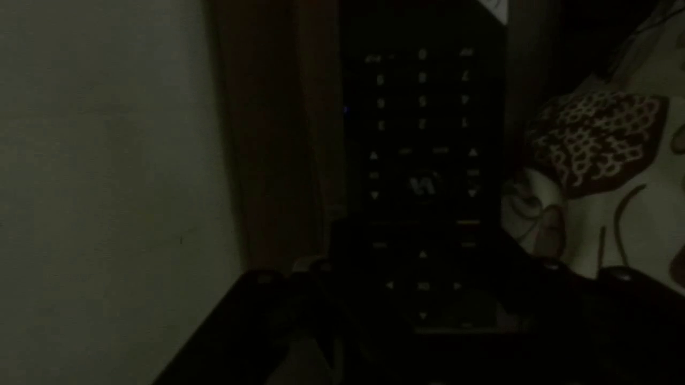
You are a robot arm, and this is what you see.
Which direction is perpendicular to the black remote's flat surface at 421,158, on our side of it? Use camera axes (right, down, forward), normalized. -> (-0.14, 0.06, -0.99)
